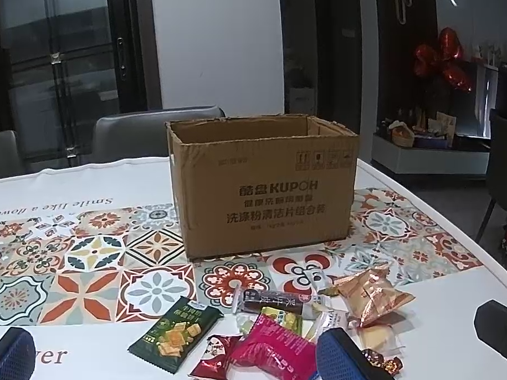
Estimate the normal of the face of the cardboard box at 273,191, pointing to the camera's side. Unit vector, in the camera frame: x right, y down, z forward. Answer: (0.29, 0.39, -0.87)
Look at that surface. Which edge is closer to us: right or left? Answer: left
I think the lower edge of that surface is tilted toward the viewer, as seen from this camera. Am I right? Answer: no
